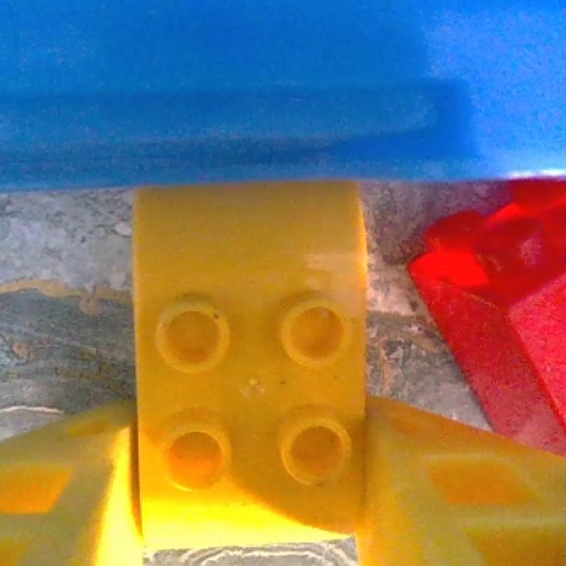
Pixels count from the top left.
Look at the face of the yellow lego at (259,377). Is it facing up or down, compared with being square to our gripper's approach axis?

Up.

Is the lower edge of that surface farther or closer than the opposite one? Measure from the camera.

Farther.

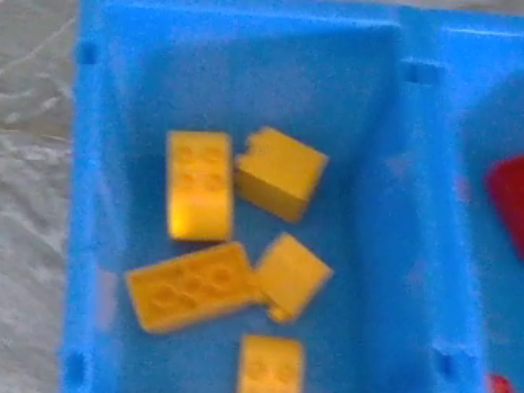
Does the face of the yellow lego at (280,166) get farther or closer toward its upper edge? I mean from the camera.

Farther.

